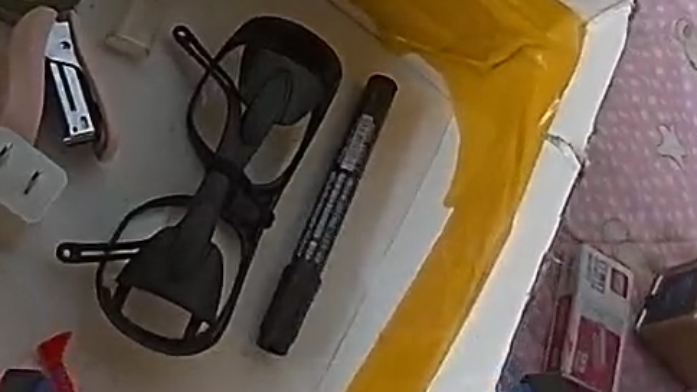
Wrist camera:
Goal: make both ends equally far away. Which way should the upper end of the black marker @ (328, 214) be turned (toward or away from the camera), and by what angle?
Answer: turn it 27 degrees toward the camera
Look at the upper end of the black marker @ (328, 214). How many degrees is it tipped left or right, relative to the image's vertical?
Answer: 23 degrees right
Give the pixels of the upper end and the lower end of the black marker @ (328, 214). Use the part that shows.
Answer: (385, 76) and (269, 352)
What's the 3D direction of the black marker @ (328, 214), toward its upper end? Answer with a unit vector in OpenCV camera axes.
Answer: (0.34, -0.82, 0.46)
